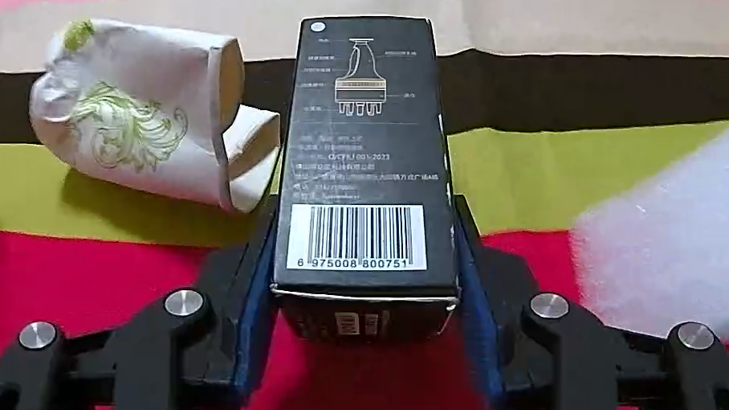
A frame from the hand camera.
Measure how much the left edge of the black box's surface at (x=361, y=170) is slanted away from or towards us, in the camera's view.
2 degrees away
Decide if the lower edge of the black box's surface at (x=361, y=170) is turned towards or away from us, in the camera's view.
towards
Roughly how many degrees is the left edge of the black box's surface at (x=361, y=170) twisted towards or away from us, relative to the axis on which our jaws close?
2 degrees away
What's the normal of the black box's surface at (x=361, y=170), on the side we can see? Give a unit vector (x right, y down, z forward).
[-0.03, -0.47, -0.88]
